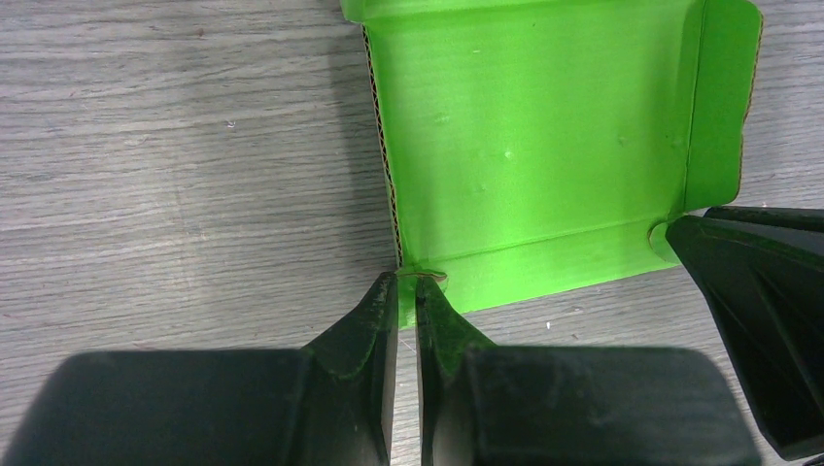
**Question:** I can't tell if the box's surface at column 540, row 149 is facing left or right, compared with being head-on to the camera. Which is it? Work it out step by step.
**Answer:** Normal (right, down, forward): [0.19, 0.31, -0.93]
Result: Right

